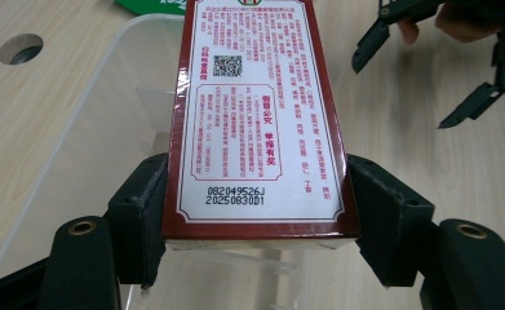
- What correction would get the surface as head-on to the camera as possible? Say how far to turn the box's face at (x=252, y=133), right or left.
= turn it 5 degrees left
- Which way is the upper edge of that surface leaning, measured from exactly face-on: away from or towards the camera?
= away from the camera
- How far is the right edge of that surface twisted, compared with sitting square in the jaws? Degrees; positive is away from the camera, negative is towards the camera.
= 0
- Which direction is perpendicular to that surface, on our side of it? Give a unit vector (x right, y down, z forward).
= [0.08, -0.44, -0.90]
